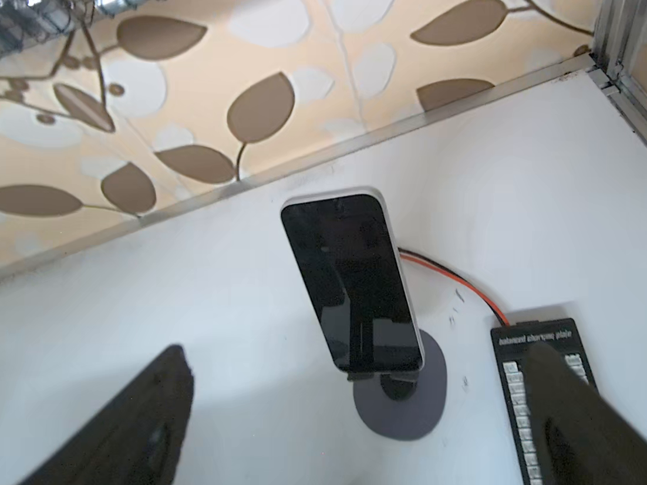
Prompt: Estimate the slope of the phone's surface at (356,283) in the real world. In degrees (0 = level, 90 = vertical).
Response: 61°

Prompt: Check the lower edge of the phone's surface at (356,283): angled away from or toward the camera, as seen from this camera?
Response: Away

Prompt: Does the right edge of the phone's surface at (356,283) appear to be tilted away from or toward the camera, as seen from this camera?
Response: Toward

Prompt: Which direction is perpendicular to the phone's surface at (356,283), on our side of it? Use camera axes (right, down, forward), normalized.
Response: x=-0.23, y=0.60, z=-0.77

